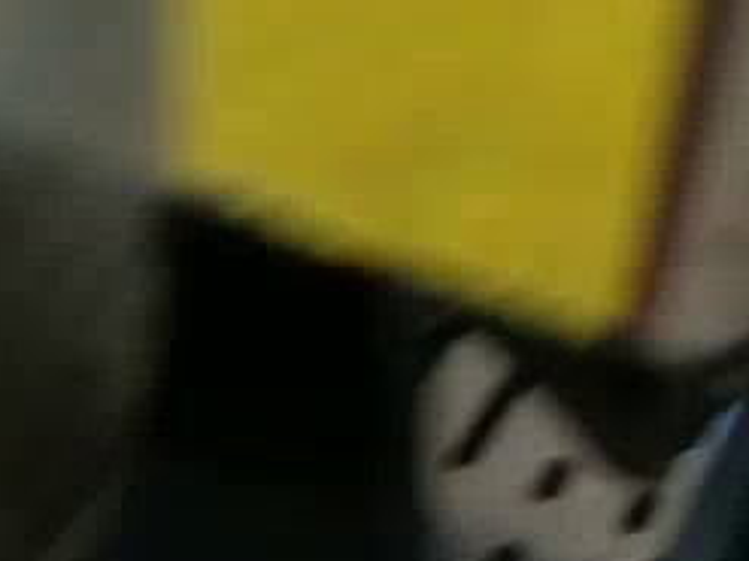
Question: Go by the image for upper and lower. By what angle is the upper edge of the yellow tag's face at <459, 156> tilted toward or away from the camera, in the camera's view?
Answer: 32 deg toward.

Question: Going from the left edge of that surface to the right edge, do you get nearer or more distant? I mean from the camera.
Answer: Nearer.

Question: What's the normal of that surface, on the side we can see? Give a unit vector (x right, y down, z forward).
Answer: [-0.38, 0.54, -0.75]

